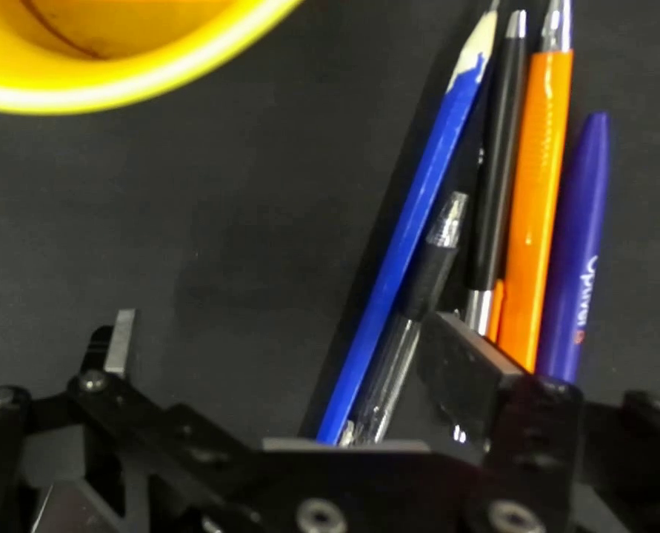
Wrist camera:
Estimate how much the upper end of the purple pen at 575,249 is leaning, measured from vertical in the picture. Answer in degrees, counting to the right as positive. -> 9
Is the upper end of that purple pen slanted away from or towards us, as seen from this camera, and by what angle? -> Towards by 11°.
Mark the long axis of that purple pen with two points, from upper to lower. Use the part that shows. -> 596,112 and 554,378
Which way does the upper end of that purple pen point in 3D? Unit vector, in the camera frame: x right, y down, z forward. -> x=0.04, y=-0.97, z=-0.25
